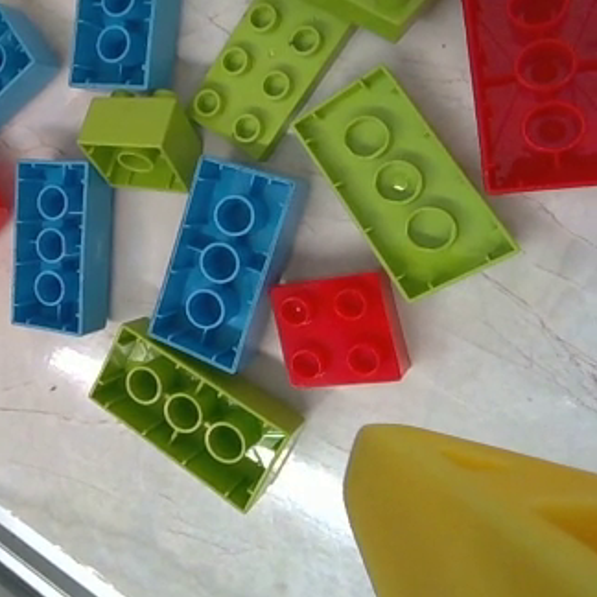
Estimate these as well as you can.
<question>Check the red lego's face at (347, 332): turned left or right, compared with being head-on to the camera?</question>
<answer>left</answer>
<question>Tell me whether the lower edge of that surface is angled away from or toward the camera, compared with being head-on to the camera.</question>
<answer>away</answer>
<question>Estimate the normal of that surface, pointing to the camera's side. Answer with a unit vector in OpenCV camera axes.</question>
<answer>x=-0.26, y=0.12, z=-0.96</answer>
